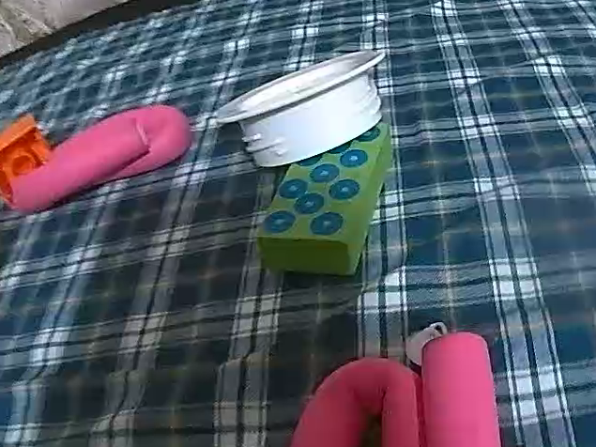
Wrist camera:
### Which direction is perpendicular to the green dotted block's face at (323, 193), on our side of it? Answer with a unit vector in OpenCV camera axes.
[-0.22, -0.72, -0.66]

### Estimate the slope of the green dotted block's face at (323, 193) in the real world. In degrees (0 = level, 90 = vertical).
1°

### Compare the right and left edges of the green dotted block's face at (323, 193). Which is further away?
left

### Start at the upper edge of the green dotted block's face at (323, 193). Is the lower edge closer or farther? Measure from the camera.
closer

